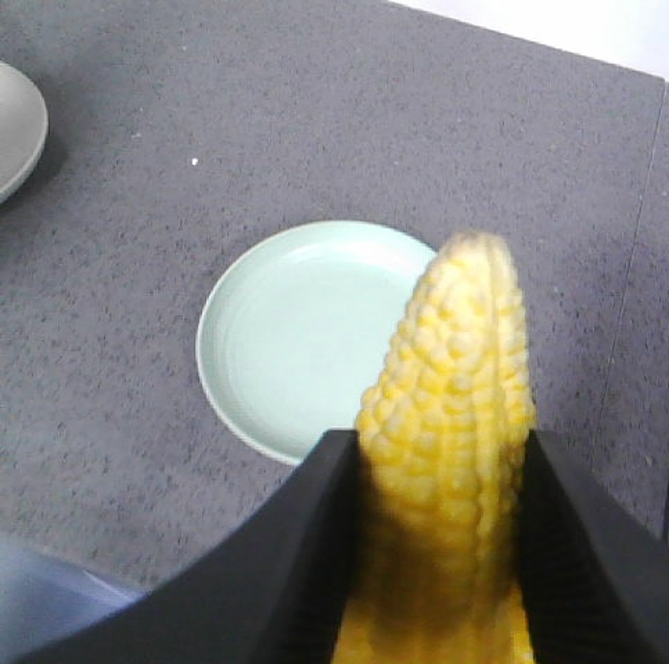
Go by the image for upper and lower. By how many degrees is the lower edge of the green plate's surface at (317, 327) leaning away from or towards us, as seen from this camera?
towards by 31 degrees

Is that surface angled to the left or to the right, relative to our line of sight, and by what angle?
left by 4 degrees

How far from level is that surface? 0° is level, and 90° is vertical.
1 degree

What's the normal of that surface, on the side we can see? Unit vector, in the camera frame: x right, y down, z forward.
[-0.04, -0.51, -0.86]

